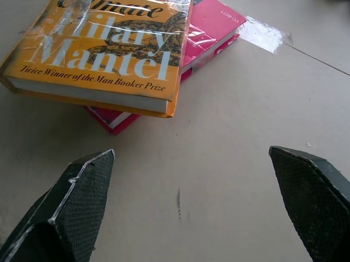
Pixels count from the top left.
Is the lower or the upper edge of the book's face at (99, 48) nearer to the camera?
Lower.
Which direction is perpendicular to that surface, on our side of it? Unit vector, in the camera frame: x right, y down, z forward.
[0.03, -0.47, -0.88]
